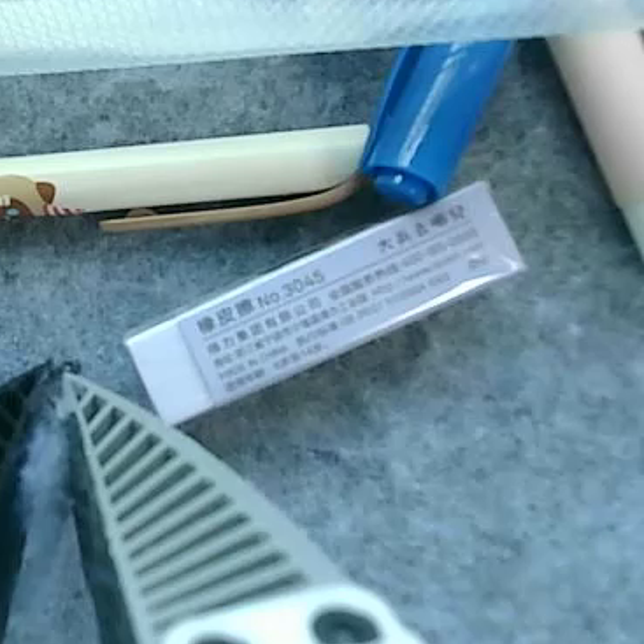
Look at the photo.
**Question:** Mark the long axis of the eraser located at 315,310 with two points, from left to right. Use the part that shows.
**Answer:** 145,391 and 507,220

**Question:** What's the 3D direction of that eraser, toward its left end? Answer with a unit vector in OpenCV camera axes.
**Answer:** x=-0.86, y=0.43, z=-0.28

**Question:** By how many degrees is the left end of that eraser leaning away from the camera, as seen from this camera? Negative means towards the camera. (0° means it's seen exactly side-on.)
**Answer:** -17

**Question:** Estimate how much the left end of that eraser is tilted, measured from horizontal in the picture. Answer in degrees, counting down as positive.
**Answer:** 25

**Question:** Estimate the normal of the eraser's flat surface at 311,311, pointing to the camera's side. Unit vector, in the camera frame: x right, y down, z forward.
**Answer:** x=0.32, y=0.01, z=-0.95

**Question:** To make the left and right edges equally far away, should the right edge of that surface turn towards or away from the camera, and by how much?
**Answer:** turn it towards the camera by 18°

